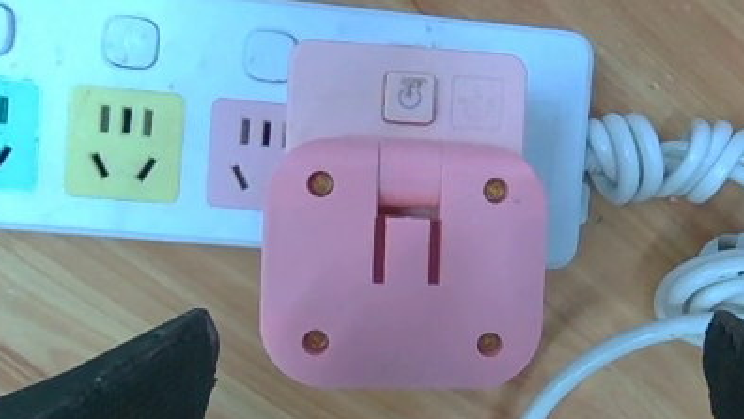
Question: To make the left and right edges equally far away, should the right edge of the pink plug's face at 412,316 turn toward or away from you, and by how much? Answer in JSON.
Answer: {"turn": "toward", "degrees": 3}

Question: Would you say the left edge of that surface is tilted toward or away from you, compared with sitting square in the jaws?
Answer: Toward.

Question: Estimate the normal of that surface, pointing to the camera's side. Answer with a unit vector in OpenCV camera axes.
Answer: (0.00, 0.03, -1.00)

